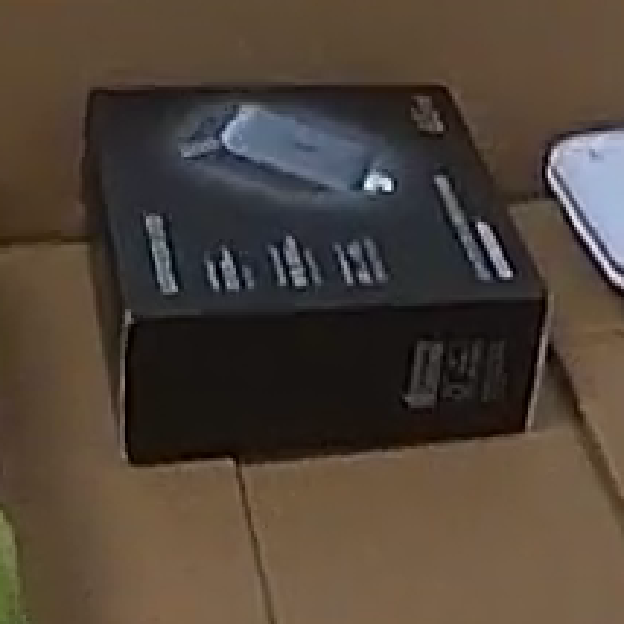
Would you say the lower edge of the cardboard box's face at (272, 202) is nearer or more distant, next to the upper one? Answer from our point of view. nearer
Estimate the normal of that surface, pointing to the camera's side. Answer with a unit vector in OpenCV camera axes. x=0.08, y=-0.79, z=-0.61
